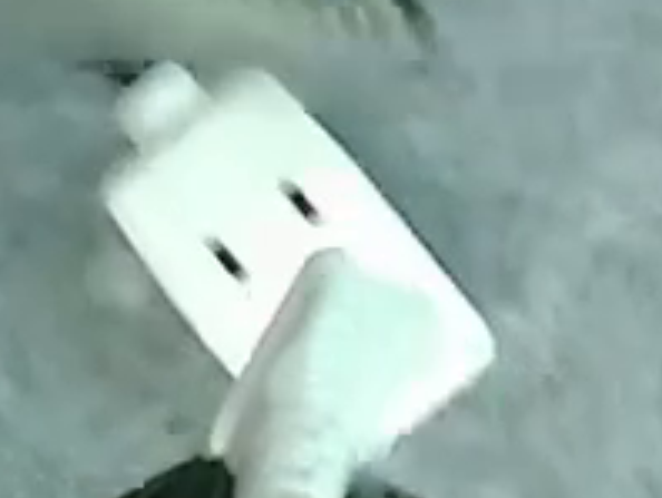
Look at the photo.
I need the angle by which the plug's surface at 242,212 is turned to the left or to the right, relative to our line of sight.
1 degree right.
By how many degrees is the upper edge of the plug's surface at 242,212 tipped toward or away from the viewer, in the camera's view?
5 degrees away.
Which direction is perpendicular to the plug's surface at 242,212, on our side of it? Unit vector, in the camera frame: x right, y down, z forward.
x=0.07, y=-0.06, z=-1.00
